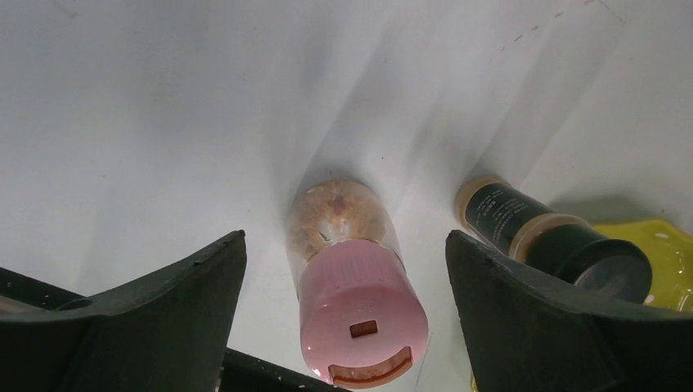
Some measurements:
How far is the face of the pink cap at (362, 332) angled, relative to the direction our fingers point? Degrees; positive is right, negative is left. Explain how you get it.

Normal (right, down, forward): x=0.12, y=0.29, z=-0.95
Fingers: x=0.00, y=-0.76, z=0.65
Result: 9

